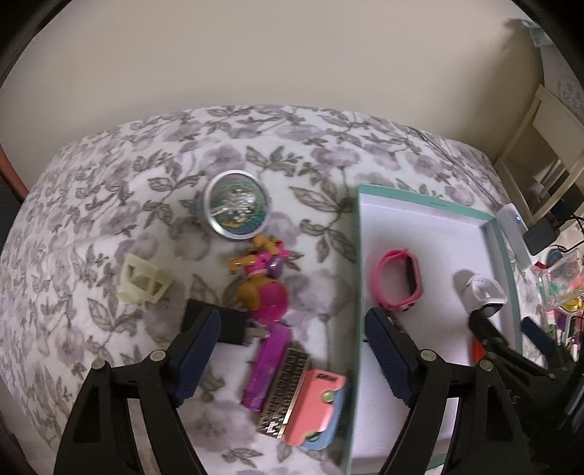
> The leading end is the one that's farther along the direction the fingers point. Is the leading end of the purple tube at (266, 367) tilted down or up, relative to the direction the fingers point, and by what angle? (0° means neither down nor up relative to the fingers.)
Up by 46 degrees.
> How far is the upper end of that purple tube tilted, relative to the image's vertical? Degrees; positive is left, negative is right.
-23
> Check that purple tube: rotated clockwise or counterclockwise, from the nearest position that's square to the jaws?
Clockwise.
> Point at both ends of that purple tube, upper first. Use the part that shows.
(283, 325) and (248, 409)
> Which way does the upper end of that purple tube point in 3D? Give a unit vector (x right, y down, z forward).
(0.35, -0.79, 0.50)
